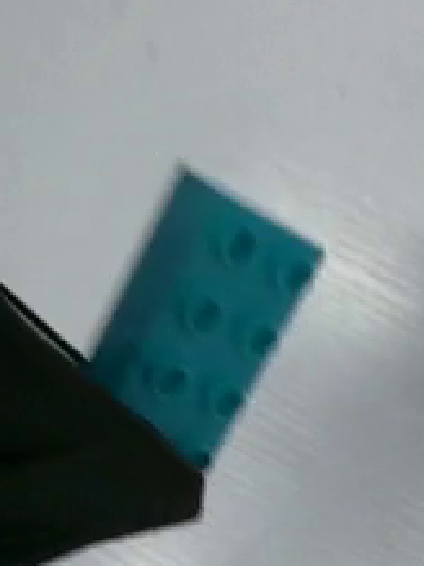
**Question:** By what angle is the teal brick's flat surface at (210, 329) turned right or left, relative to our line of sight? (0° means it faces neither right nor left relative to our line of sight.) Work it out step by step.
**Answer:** Normal (right, down, forward): (0.13, 0.03, -0.99)
Result: right by 7 deg

